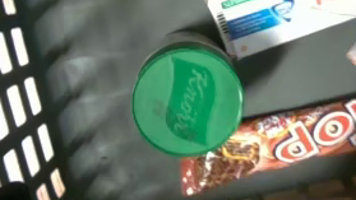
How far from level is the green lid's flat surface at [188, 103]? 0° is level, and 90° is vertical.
0°

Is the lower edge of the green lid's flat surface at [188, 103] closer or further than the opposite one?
further

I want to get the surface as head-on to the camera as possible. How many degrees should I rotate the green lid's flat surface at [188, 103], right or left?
0°

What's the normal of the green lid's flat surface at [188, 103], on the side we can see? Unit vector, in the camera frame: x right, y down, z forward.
x=-0.02, y=0.25, z=-0.97

